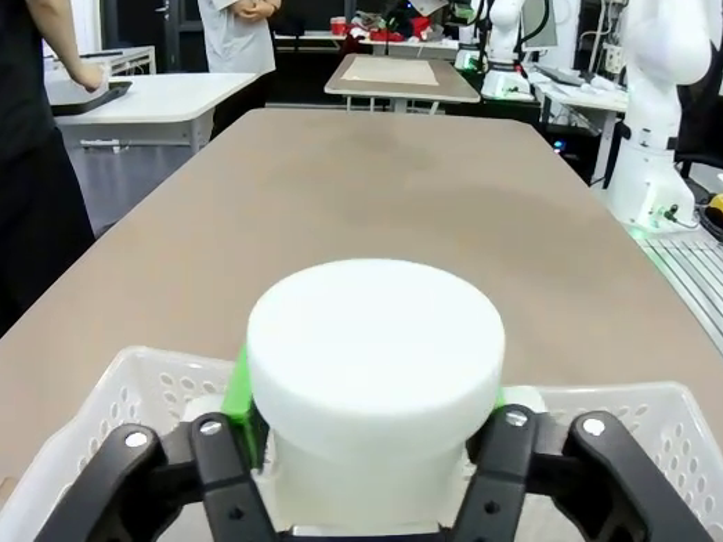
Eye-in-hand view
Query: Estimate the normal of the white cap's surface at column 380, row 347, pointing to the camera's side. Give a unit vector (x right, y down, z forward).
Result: (0.01, -0.82, -0.57)
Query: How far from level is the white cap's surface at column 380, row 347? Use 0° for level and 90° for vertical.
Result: 4 degrees
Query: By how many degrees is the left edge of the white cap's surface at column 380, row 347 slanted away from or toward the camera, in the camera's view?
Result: toward by 3 degrees
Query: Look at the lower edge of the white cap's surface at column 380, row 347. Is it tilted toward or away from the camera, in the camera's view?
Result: toward
